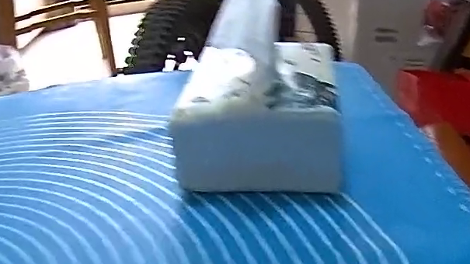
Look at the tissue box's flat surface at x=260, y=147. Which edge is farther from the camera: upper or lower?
Lower.
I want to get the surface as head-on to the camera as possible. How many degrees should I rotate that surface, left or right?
Turn it 4° right.
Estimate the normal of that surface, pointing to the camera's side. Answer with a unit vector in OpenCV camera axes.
x=-0.10, y=0.38, z=-0.92
